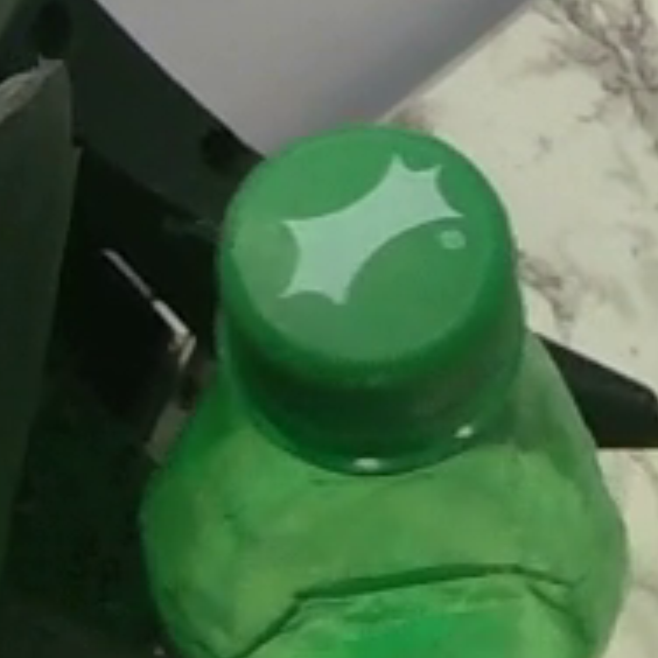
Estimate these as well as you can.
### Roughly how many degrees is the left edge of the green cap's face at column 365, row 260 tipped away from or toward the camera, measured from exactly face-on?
Away by 2 degrees.

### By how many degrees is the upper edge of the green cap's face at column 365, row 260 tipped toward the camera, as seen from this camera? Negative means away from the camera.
-20

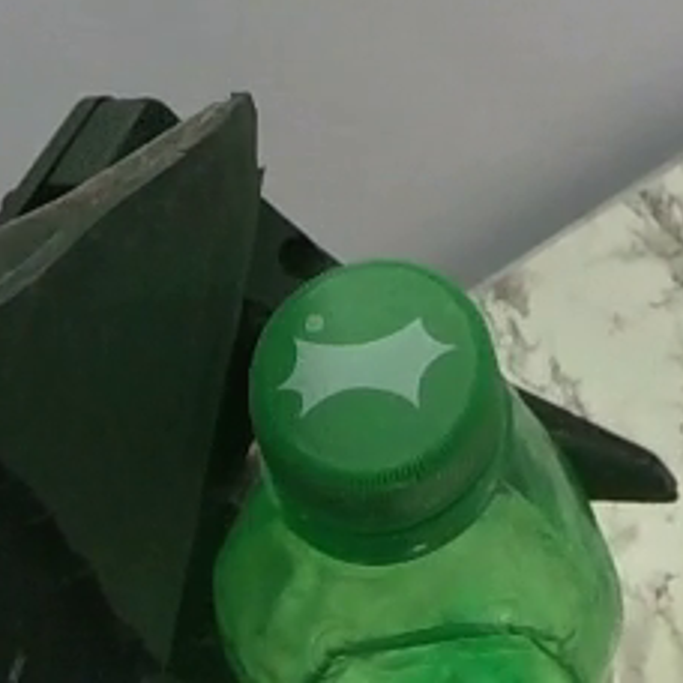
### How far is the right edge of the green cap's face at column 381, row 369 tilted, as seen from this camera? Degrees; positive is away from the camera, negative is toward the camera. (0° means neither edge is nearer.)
-6

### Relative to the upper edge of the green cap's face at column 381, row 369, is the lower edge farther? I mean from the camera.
No.

